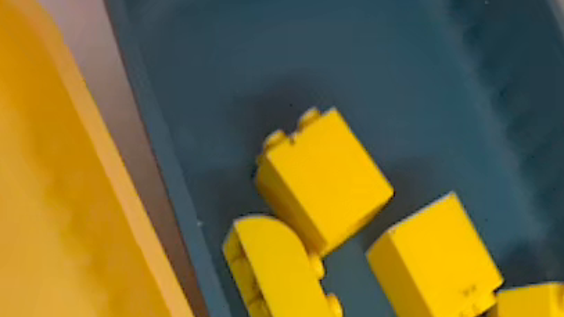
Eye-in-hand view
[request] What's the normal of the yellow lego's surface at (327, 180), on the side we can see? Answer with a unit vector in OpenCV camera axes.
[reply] [0.17, -0.33, -0.93]
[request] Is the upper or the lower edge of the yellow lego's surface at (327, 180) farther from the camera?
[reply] Upper
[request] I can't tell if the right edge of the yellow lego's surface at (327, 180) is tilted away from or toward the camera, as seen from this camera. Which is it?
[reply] Away
